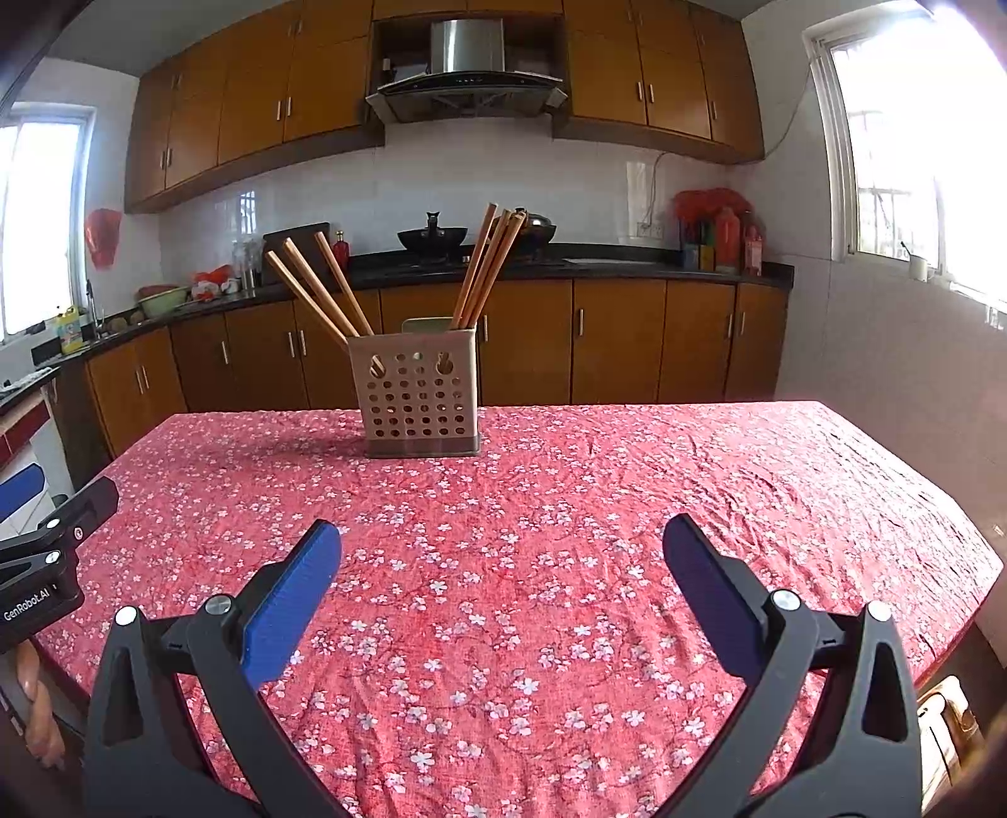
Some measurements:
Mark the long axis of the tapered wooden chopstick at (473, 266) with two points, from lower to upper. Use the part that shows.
(453, 329) and (494, 203)
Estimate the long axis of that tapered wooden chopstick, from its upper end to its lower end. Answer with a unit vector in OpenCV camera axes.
[-0.31, 0.66, 0.68]
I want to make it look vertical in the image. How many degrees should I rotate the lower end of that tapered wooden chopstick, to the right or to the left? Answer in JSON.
{"turn": "right", "degrees": 18}
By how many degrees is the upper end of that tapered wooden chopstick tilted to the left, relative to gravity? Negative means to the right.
-19
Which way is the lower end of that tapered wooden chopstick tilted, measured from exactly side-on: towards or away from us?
Away
